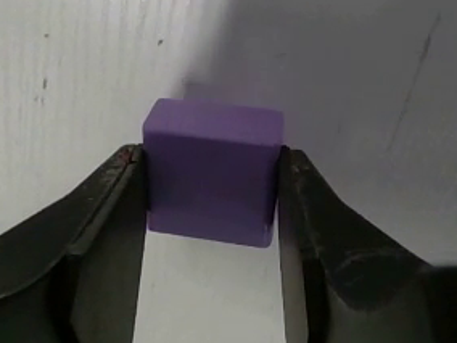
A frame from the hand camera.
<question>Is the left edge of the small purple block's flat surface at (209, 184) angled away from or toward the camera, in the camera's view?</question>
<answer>Away.</answer>
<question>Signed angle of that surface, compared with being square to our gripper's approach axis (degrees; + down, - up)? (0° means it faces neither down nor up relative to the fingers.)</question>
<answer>-21</answer>
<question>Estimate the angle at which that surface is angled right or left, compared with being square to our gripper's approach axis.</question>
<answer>9° left.</answer>
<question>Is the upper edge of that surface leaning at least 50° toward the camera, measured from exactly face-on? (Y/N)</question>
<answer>N</answer>
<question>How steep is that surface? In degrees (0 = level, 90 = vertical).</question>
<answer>3°.</answer>
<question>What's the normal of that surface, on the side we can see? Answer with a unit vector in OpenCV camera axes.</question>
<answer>[-0.17, 0.60, -0.78]</answer>
